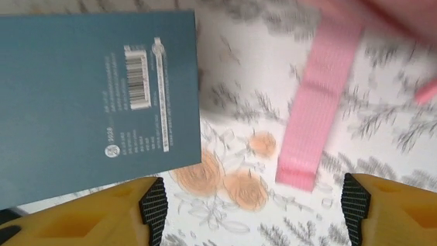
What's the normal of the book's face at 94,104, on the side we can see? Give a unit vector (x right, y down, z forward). (0.35, 0.40, -0.85)
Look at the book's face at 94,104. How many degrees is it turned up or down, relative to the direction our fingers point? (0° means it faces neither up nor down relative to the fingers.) 7 degrees up
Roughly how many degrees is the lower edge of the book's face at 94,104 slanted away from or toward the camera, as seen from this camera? 21 degrees away from the camera
